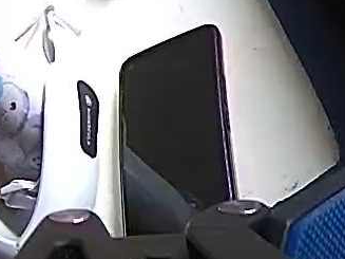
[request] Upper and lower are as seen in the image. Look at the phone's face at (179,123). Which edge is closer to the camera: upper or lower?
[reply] The lower edge.
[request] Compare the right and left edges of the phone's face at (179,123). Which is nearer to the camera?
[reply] The right edge.
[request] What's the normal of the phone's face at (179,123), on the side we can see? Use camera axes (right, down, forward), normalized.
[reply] x=-0.54, y=-0.43, z=-0.73
